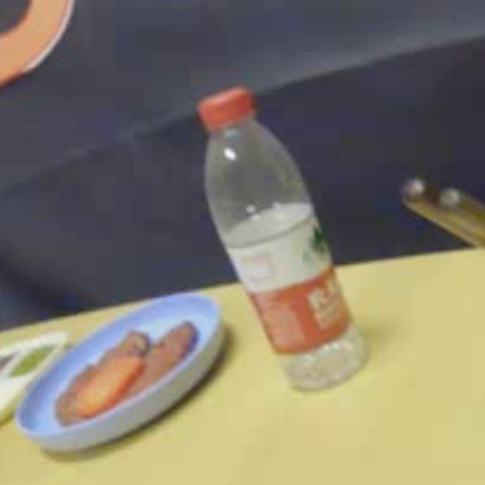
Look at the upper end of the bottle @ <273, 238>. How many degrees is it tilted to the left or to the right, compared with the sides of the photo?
22° to the left
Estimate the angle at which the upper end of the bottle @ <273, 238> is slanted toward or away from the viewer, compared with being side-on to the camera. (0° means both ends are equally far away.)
11° toward the viewer
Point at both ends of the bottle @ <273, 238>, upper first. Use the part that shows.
<221, 92> and <336, 383>
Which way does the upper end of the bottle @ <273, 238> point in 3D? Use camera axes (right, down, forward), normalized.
[-0.37, -0.92, -0.17]
